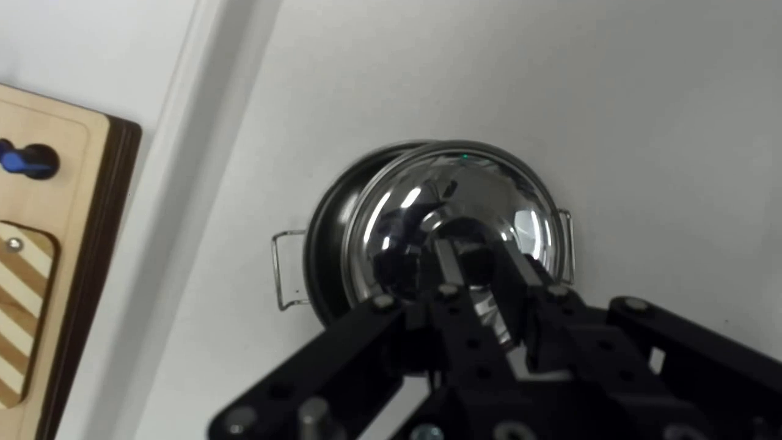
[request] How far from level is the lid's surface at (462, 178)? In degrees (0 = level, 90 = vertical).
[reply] 7°
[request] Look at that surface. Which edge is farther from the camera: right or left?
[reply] right
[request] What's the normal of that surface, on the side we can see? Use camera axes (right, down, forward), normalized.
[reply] [0.09, 0.00, -1.00]
